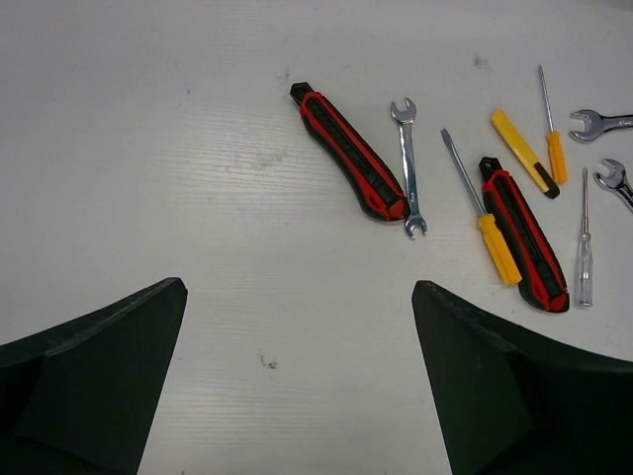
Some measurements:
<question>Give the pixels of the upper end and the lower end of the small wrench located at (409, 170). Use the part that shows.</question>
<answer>(401, 98) and (416, 239)</answer>
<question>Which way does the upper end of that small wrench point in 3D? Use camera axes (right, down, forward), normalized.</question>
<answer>x=-0.08, y=-0.99, z=0.10</answer>
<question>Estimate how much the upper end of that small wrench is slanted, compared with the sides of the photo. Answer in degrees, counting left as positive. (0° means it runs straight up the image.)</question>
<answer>6</answer>
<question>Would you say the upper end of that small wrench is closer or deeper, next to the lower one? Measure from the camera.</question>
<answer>deeper</answer>
